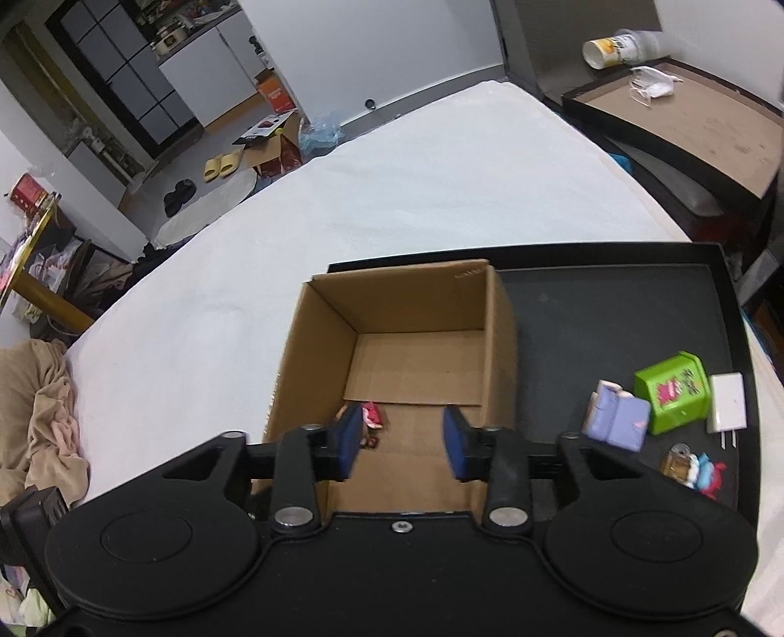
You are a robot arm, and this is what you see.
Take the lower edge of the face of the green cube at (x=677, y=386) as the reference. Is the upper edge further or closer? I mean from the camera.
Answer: Further
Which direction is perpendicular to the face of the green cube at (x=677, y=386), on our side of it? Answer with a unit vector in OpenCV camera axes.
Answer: [-0.44, -0.40, -0.80]
